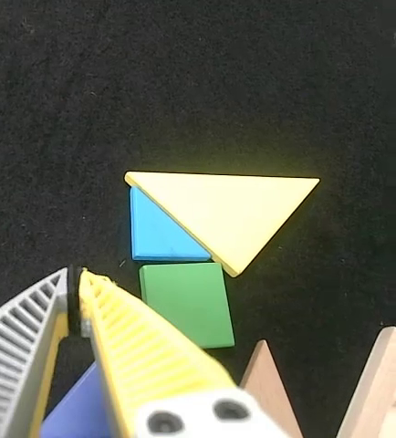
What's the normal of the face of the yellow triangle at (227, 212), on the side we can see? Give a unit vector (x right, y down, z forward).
(0.33, -0.36, -0.87)
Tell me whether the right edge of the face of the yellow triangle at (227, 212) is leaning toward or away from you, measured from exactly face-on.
away from me
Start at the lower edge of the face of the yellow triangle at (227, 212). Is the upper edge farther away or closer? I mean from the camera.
farther away
